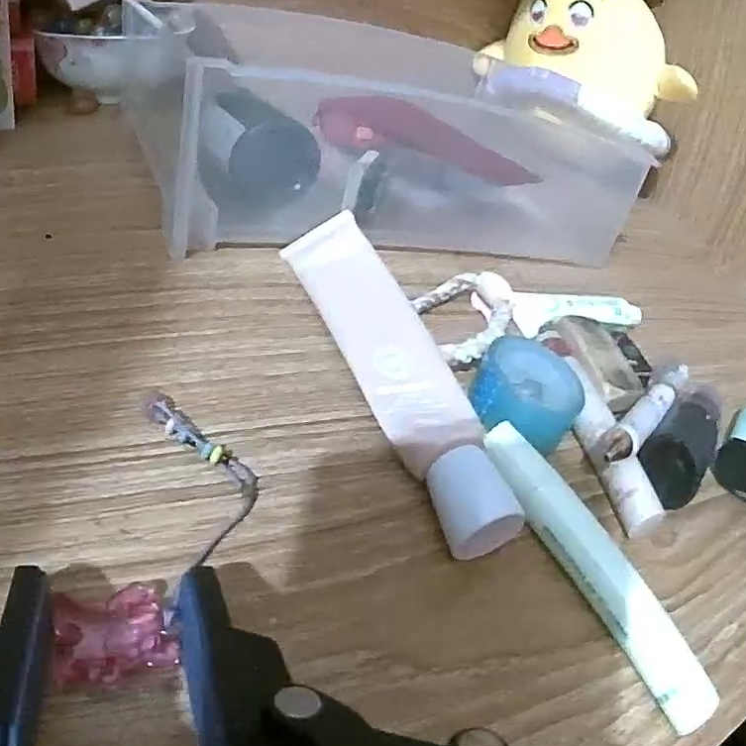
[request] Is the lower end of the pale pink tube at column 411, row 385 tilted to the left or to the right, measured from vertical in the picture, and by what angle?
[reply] to the right by 29 degrees
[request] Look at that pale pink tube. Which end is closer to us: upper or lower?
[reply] the lower end
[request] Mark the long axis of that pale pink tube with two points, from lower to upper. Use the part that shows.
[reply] column 494, row 549 and column 313, row 228
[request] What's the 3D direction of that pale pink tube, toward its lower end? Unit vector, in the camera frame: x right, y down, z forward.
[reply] [0.35, 0.65, -0.67]
